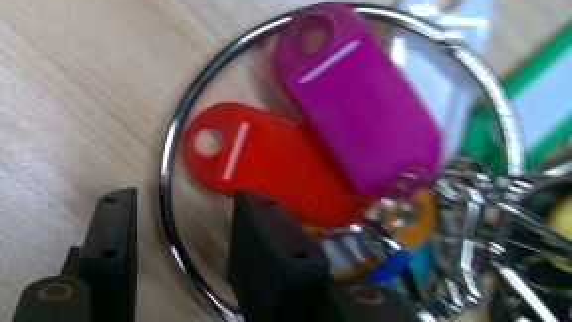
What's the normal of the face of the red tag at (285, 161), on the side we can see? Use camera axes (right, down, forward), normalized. x=0.25, y=0.14, z=-0.96
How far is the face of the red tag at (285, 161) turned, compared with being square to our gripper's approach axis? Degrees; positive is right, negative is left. -3
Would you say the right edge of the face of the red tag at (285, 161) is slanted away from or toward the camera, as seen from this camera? Away.
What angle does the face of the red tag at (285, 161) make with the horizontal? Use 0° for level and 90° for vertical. 5°.
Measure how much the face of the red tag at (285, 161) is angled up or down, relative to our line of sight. 8° down.
